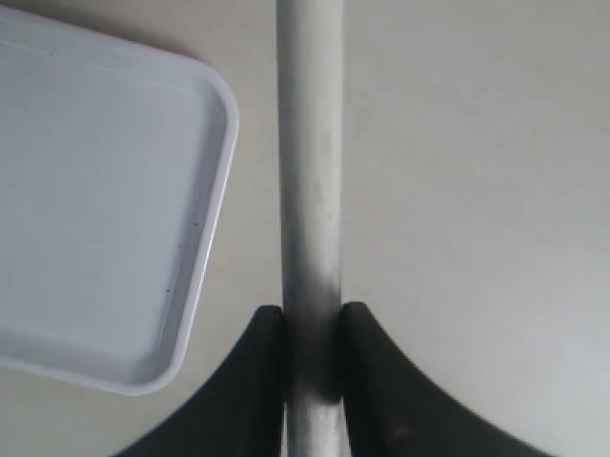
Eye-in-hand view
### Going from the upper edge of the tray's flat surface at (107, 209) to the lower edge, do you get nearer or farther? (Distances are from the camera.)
Farther.

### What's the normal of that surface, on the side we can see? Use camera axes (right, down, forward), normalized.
x=0.02, y=0.23, z=-0.97

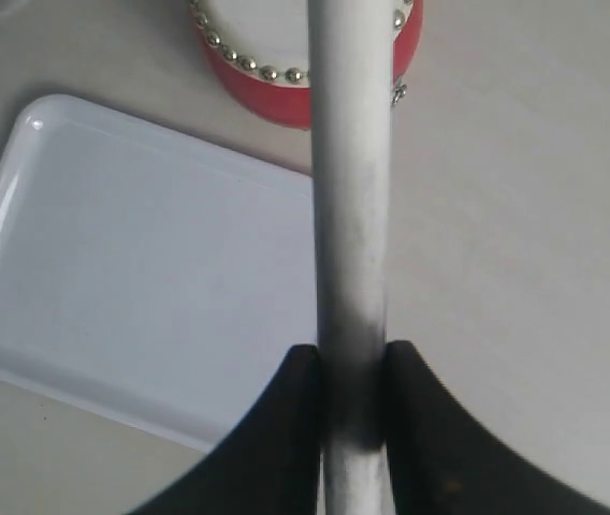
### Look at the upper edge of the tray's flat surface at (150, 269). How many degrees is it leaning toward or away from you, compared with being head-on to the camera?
1° away.

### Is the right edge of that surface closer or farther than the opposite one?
Closer.

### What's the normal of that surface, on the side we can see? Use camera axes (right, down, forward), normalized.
x=-0.08, y=-0.03, z=-1.00

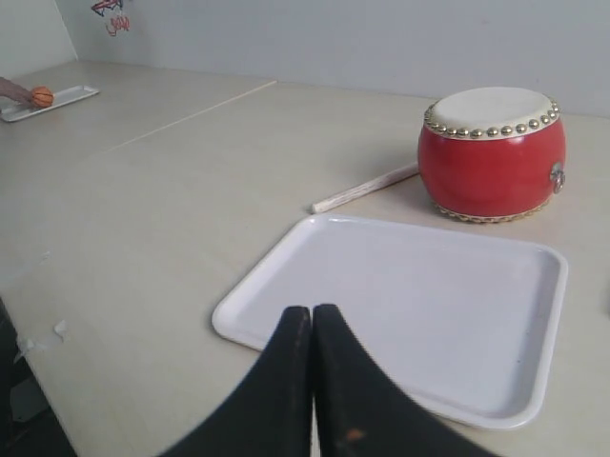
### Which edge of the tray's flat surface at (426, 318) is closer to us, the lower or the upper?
Lower.

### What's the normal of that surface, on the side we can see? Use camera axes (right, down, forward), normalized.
x=-0.17, y=-0.82, z=-0.54

